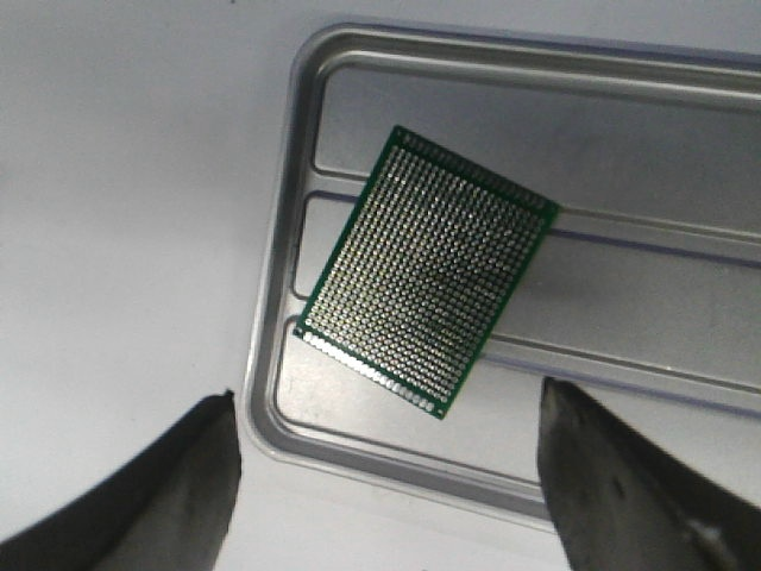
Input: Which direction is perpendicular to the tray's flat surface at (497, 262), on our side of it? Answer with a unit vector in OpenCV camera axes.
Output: (-0.20, 0.07, -0.98)
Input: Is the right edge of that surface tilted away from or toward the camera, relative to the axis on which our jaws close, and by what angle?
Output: toward the camera by 11°
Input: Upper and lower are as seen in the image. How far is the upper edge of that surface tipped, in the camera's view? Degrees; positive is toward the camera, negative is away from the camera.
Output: 2
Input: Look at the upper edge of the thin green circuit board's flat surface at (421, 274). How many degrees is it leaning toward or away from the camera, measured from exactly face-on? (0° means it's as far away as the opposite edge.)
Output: toward the camera by 3°
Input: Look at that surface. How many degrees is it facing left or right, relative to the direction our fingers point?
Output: left by 12°
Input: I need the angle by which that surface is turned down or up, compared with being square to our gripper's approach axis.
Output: up by 18°
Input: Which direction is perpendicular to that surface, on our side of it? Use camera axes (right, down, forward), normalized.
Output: (-0.20, 0.07, -0.98)
